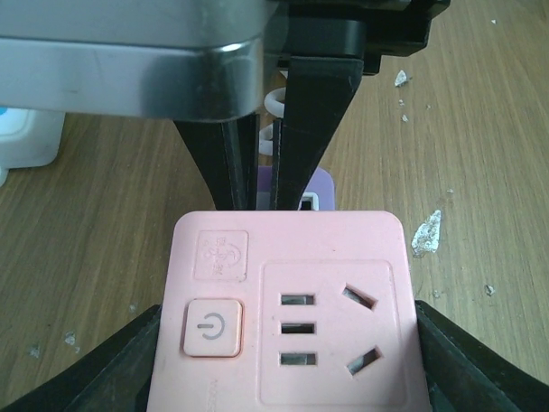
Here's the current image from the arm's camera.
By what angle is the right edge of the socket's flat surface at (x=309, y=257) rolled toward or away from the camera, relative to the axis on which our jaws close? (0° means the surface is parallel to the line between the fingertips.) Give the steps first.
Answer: Normal (right, down, forward): (-0.05, -0.44, -0.89)
Line between the fingertips: (1.00, -0.01, -0.04)
Result: 0 deg
